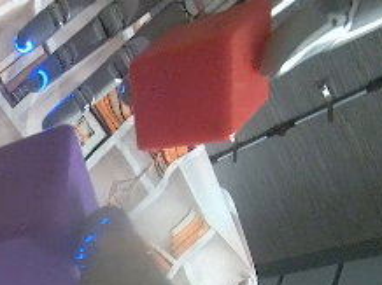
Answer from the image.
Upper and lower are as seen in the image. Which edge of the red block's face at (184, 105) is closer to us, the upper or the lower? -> the upper edge
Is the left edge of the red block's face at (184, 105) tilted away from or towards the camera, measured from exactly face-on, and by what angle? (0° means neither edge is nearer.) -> 18 degrees away from the camera
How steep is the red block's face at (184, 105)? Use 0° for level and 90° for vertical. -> 85 degrees
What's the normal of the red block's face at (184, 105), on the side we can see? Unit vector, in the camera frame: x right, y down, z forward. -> x=-0.29, y=0.32, z=-0.90
